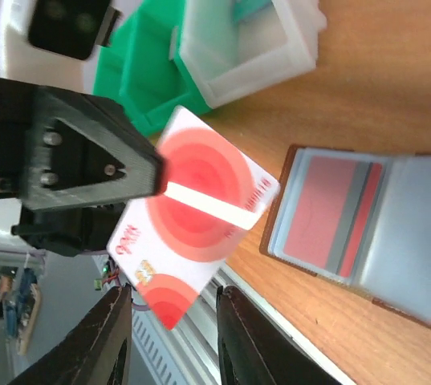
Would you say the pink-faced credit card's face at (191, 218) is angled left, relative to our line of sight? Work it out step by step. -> Normal (right, down, forward): (-0.51, 0.03, -0.86)
Result: yes
